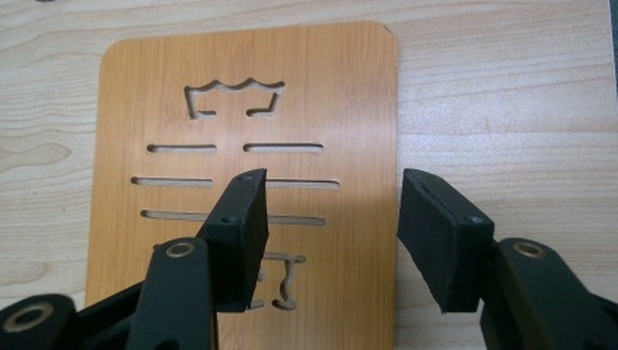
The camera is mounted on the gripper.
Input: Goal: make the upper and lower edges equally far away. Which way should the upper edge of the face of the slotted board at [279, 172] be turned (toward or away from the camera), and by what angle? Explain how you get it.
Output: Normal (right, down, forward): [-0.20, -0.05, -0.98]
Result: Turn it toward the camera by 3°.
